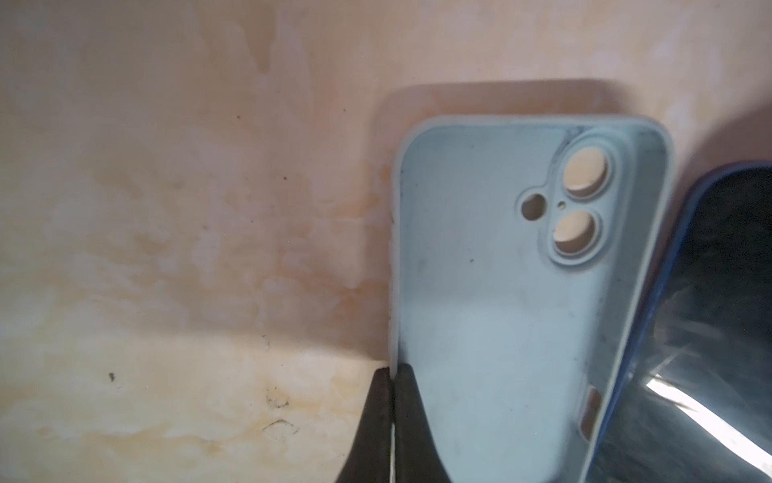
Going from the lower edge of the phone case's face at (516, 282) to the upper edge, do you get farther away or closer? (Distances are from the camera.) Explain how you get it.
Normal (right, down, forward): [0.01, 0.34, -0.94]
Result: Closer.
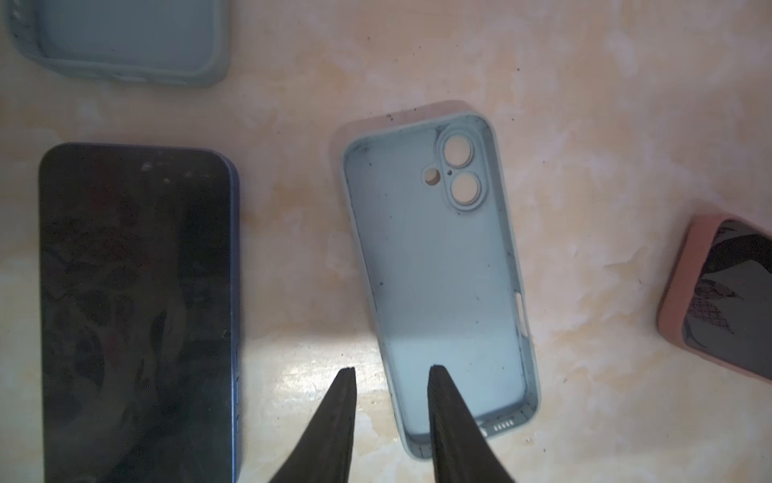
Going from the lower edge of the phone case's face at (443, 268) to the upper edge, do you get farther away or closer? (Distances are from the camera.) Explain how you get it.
Normal (right, down, forward): [0.12, 0.10, -0.99]
Result: Closer.
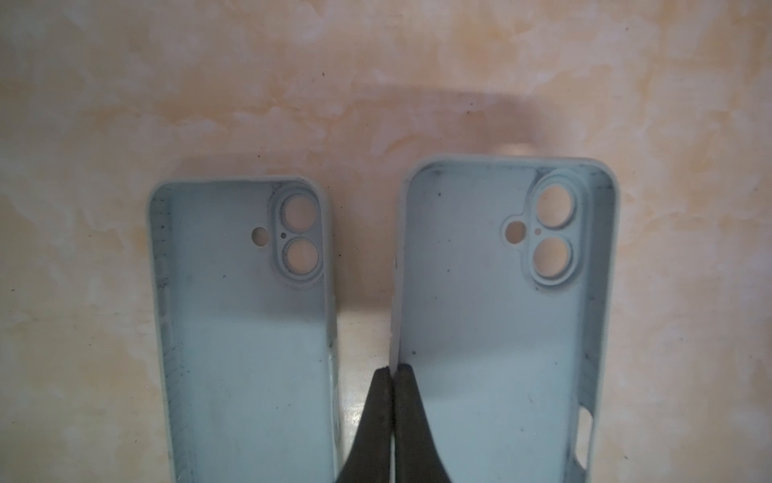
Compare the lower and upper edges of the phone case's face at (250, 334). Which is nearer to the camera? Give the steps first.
Normal (right, down, forward): [-0.01, 0.13, -0.99]
Result: The upper edge.
